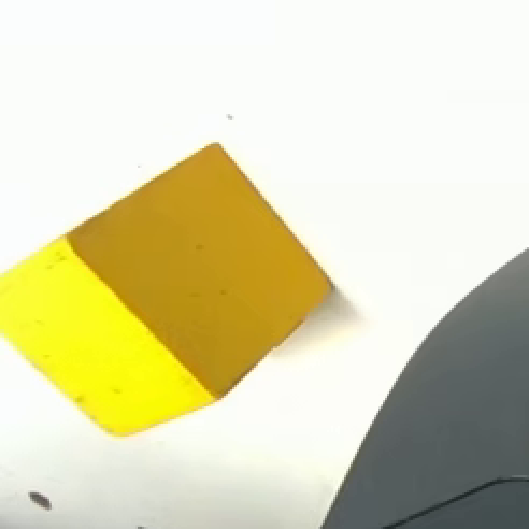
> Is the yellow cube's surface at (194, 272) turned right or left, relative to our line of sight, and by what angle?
Right by 30 deg.
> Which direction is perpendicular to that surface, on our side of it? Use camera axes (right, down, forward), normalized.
x=0.54, y=-0.30, z=-0.79
